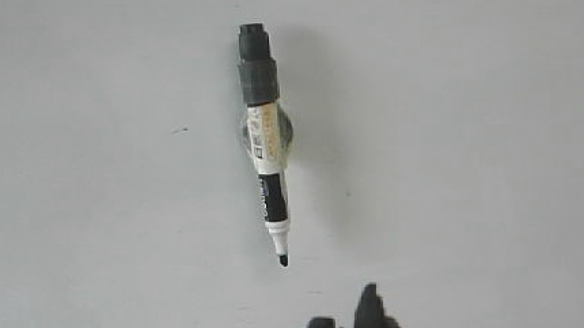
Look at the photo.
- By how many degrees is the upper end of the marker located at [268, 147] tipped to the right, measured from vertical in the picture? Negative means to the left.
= -7
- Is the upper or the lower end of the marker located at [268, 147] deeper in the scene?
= Lower
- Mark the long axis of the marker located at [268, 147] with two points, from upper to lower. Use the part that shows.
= [253, 23] and [282, 266]
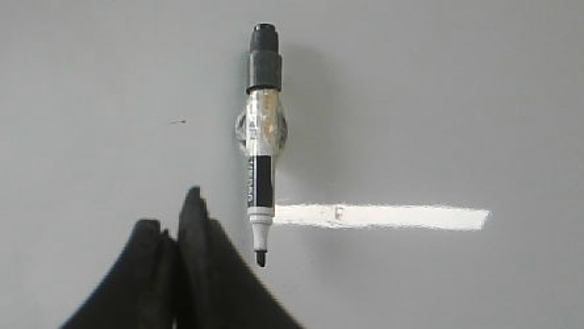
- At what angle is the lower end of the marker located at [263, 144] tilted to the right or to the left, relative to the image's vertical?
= Left by 2°
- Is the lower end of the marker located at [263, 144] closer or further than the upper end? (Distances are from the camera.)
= Closer
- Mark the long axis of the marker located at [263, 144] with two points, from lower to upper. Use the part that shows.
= [259, 266] and [266, 24]
